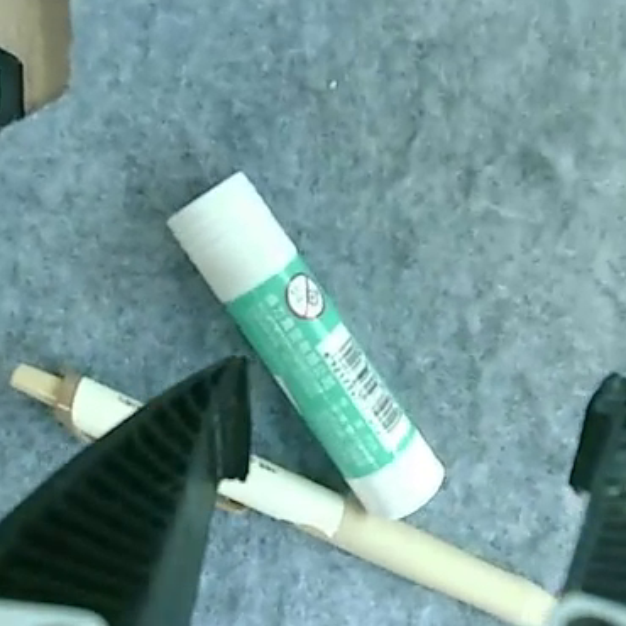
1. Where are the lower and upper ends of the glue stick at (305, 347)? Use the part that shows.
(417, 509) and (200, 197)
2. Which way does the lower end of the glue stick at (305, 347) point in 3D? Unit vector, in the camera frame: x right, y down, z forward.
x=0.56, y=0.81, z=0.16
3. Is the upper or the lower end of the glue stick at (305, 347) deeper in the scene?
Lower
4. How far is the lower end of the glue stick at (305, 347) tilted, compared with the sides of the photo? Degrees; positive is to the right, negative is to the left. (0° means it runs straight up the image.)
35
